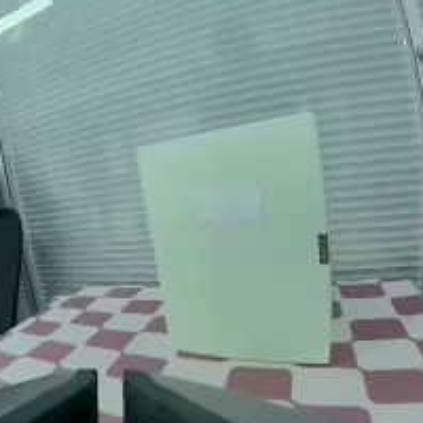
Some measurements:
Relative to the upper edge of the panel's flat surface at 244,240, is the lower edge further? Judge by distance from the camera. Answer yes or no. Yes.
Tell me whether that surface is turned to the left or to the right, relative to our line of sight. Left.
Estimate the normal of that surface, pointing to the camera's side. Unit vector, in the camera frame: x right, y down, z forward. [-0.29, 0.18, -0.94]
